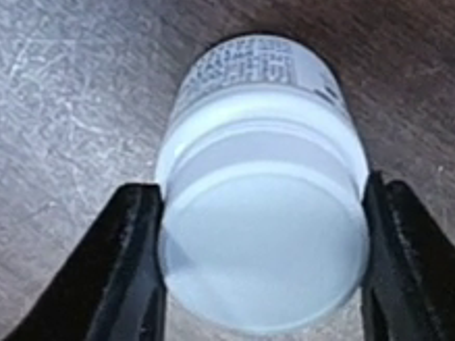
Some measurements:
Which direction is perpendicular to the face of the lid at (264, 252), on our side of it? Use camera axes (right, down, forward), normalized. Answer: x=0.00, y=0.38, z=-0.92
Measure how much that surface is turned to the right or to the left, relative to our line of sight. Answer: right by 3 degrees
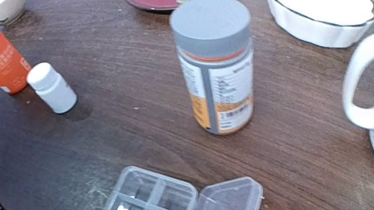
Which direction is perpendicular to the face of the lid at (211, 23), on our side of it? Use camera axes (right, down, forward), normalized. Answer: x=-0.17, y=-0.59, z=-0.79
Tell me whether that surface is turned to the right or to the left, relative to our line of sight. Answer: left
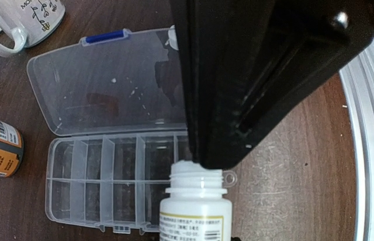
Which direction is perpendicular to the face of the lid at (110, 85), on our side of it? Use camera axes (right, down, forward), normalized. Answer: x=0.08, y=0.62, z=-0.78
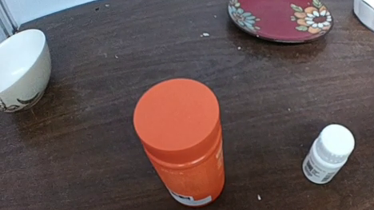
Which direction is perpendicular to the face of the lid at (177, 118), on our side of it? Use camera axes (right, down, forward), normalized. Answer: x=-0.12, y=-0.57, z=-0.81
